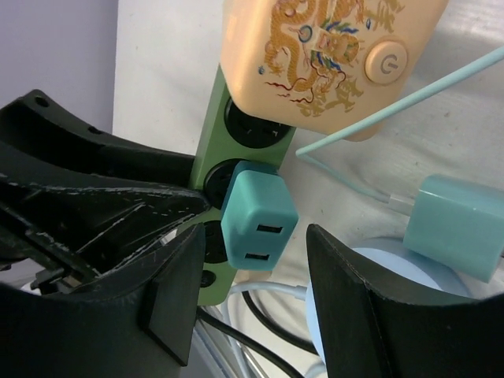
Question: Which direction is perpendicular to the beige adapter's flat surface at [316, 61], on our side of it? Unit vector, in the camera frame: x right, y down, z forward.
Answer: (0.03, 0.58, -0.81)

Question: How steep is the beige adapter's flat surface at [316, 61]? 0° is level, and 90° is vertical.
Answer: 54°

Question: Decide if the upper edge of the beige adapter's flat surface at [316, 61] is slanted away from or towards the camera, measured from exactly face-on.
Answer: towards the camera

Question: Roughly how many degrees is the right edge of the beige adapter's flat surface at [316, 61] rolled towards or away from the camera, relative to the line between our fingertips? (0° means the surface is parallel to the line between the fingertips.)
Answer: 3° away from the camera

